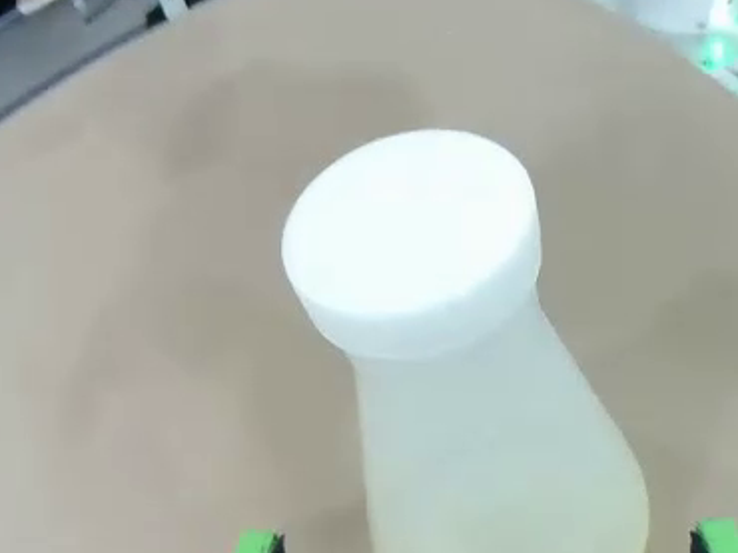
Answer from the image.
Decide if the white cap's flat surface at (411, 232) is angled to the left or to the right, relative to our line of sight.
left
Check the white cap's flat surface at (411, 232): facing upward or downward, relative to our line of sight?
up
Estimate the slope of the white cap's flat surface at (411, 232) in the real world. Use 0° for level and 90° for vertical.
4°
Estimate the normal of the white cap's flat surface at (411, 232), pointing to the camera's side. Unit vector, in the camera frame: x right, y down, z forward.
(-0.28, -0.60, -0.75)
